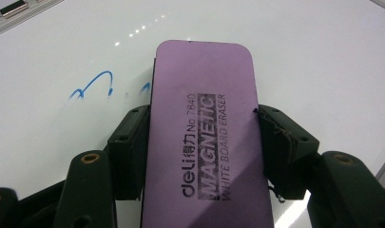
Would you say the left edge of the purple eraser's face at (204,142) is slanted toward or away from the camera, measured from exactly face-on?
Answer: toward the camera
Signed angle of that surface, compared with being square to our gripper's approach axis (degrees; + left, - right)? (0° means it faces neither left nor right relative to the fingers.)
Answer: -4
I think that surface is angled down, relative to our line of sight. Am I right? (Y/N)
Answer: N
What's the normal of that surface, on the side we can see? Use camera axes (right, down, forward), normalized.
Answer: [0.09, -0.37, -0.92]
